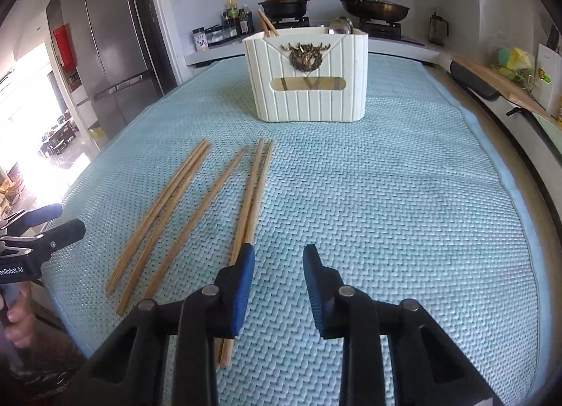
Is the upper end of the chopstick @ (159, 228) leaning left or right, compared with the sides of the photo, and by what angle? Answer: Right by 28 degrees
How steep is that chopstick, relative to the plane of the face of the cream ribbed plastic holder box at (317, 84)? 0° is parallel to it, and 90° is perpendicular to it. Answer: 87 degrees
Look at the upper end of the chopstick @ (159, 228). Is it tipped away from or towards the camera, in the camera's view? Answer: Away
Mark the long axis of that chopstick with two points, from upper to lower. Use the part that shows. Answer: (211, 145) and (119, 315)
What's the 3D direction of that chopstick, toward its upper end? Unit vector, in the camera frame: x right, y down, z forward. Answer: [0.20, -0.76, 0.61]
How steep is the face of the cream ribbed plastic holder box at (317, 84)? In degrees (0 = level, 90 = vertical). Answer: 89 degrees
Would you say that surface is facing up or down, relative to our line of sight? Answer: Down
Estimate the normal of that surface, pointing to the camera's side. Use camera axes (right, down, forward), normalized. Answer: [-0.15, 0.78, -0.60]
